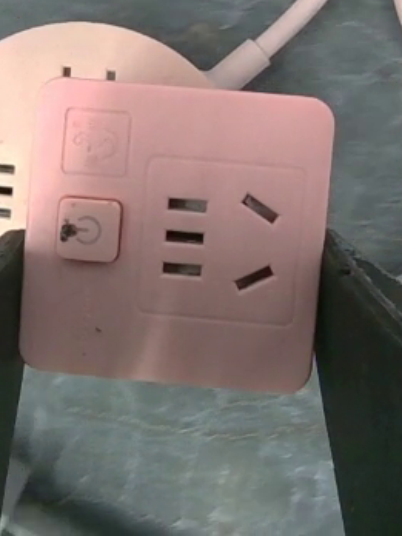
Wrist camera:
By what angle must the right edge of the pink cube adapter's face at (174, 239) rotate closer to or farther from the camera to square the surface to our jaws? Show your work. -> Normal (right, down, forward): [0.01, 0.15, -0.99]
Line between the fingertips: [1.00, 0.00, 0.03]
Result: Turn it farther from the camera by 1°
